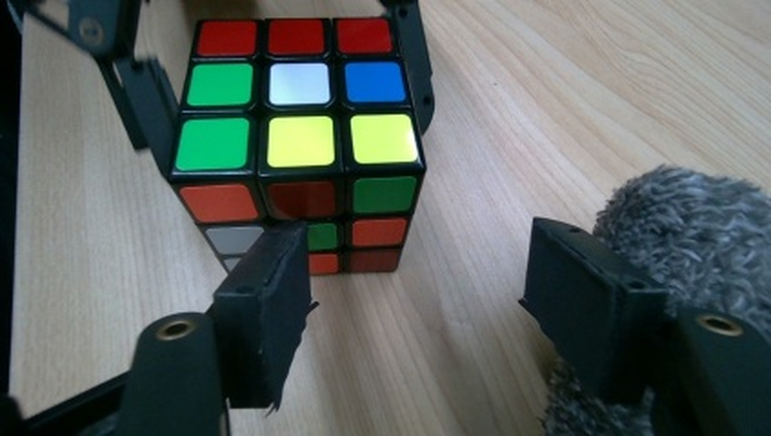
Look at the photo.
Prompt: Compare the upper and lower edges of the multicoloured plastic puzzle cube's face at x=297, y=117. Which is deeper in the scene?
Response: The upper edge.

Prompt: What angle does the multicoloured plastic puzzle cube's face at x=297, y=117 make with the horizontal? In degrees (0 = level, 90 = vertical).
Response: 5°.

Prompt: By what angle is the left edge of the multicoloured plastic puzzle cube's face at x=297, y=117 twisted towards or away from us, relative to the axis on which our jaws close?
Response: 2° towards us.

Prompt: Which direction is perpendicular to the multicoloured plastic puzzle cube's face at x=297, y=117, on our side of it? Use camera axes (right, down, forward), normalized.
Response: [0.05, -0.41, -0.91]

